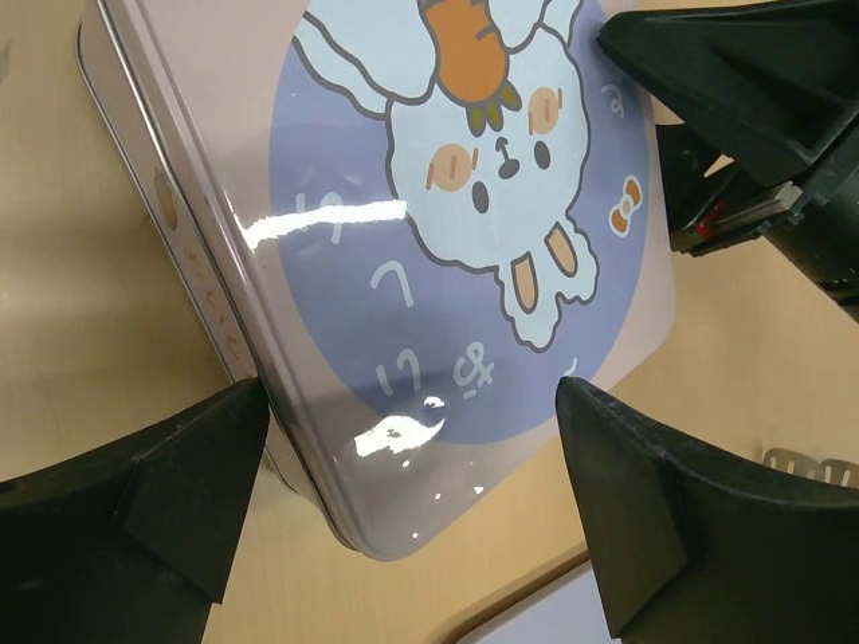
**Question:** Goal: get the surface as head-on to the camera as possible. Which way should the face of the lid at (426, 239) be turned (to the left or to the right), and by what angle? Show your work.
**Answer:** Normal (right, down, forward): [0.57, 0.09, -0.82]
Result: Turn it to the left by 34 degrees.

